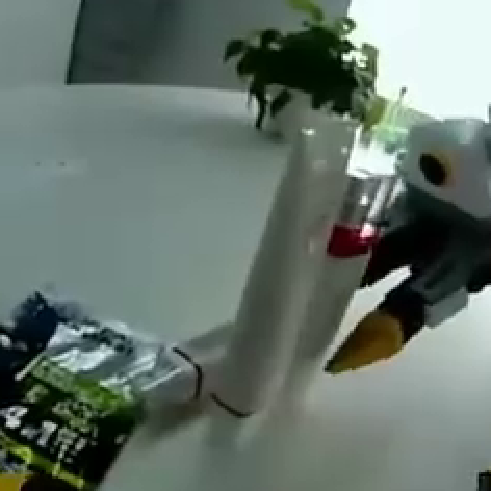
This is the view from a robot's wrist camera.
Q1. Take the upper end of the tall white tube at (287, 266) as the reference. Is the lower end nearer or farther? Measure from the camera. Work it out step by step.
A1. Ends: lower (239, 416); upper (333, 116)
Axis, upper to lower (right, down, forward): x=-0.22, y=0.87, z=0.44
Result: farther

